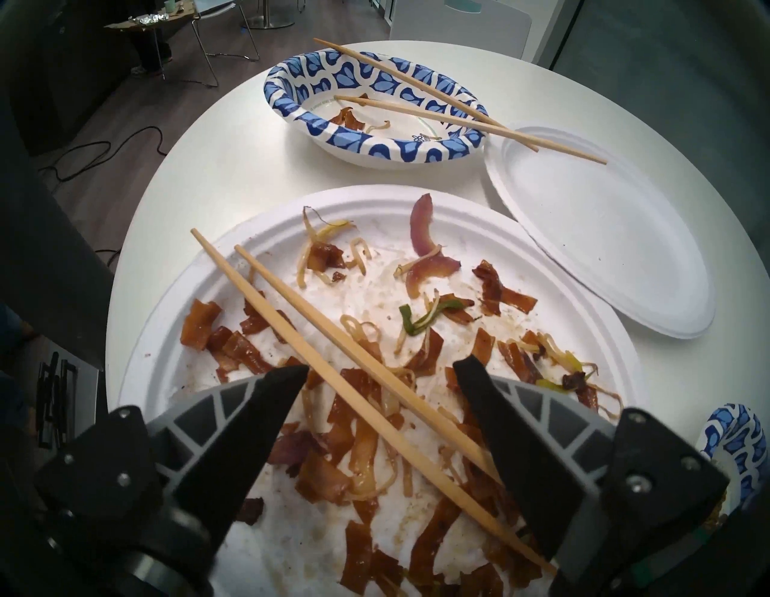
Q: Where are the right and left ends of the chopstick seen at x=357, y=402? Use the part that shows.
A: x=556, y=571 and x=192, y=229
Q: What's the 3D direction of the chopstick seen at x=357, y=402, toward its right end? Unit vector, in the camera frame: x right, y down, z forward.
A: (0.74, 0.65, -0.20)
